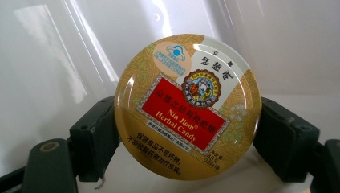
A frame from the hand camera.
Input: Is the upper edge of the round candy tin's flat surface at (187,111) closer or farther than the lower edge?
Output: Closer.
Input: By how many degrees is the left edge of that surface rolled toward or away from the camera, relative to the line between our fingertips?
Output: 0°.
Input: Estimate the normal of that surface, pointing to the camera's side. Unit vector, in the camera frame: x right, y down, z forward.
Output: (0.00, 0.10, -0.99)
